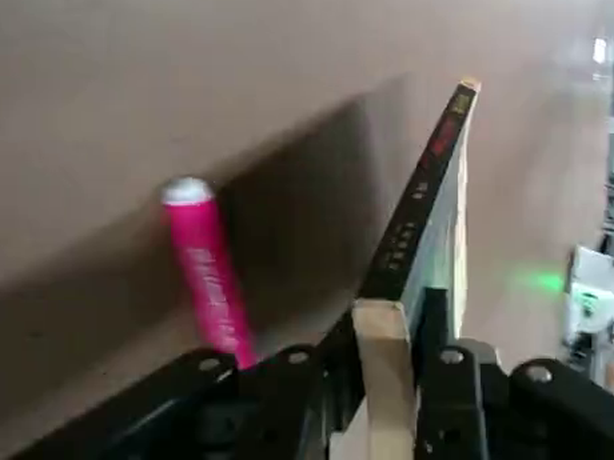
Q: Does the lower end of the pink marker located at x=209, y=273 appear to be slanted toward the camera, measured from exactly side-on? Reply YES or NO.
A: NO
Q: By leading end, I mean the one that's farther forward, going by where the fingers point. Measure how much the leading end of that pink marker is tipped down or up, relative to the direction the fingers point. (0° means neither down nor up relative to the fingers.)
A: down by 75°
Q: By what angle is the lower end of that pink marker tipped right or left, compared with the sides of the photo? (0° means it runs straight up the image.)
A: right by 17°
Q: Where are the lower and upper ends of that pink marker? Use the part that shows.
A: x=238, y=371 and x=180, y=178
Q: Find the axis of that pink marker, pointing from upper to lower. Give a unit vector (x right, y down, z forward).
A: (0.19, 0.86, 0.48)
